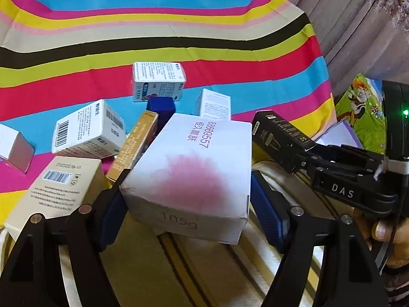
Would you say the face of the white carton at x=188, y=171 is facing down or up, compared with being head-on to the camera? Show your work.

Normal (right, down, forward): x=0.03, y=-0.73, z=-0.68
Result: Up

